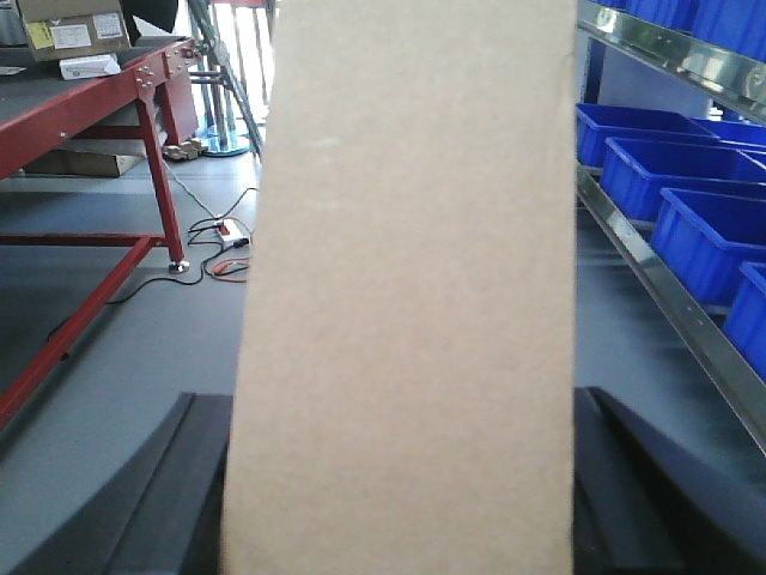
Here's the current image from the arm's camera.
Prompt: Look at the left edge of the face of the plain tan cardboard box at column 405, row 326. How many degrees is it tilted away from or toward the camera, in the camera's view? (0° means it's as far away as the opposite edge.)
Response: 0°.

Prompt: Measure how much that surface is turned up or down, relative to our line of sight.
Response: 3° up.

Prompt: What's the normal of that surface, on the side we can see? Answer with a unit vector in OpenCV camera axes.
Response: x=-0.03, y=-0.11, z=-0.99

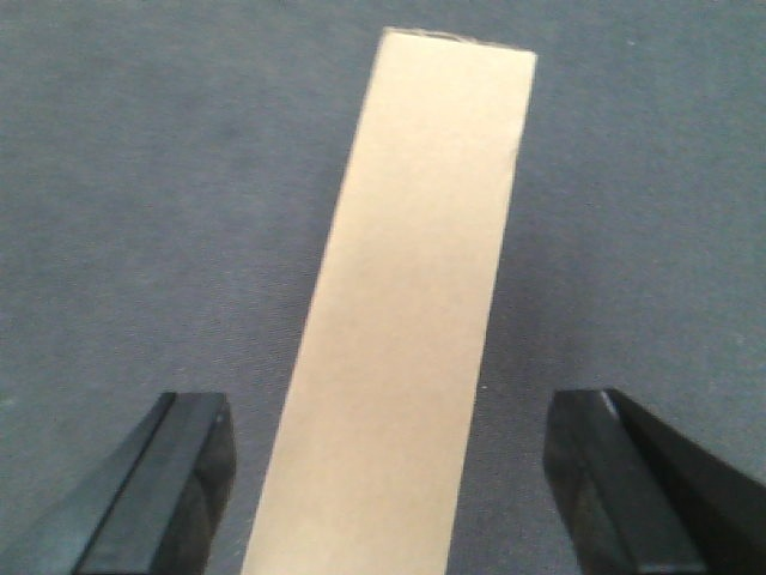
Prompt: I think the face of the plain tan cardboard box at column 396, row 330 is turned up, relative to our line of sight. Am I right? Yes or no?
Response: Yes.

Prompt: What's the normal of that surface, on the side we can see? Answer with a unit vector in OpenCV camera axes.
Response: x=-0.01, y=-0.27, z=-0.96

